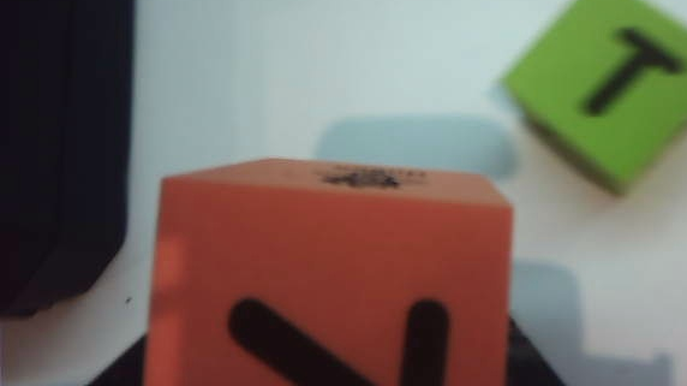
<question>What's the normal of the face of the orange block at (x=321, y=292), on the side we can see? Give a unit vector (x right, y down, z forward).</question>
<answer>(-0.11, 0.10, -0.99)</answer>
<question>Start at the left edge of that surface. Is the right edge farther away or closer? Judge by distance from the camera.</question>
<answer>closer</answer>
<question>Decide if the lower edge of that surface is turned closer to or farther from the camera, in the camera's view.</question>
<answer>farther</answer>
